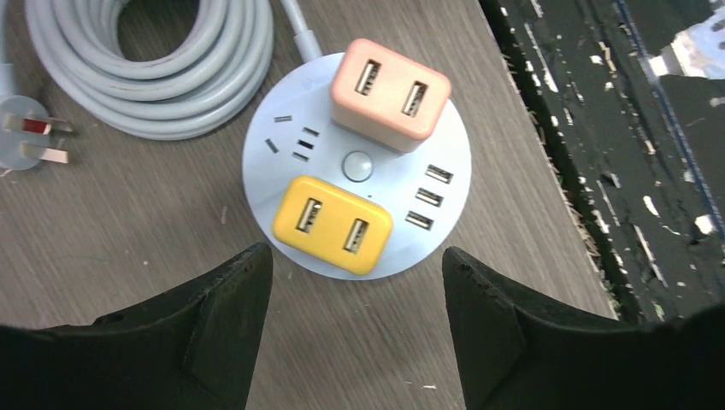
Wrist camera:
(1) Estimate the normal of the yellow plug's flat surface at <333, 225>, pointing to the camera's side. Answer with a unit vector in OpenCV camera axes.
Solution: [0.04, 0.02, -1.00]
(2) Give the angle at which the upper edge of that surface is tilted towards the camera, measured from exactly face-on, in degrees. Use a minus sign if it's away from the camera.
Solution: 4
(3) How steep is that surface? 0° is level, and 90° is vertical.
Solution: 1 degree
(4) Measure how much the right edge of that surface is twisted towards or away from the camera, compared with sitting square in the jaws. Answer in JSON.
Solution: {"direction": "away", "degrees": 2}
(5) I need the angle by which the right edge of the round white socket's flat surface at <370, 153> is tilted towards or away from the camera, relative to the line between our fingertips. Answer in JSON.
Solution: {"direction": "away", "degrees": 3}
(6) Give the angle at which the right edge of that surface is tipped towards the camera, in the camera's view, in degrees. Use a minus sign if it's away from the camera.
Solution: -4
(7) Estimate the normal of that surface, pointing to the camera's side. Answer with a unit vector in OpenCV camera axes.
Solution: [0.05, 0.04, -1.00]
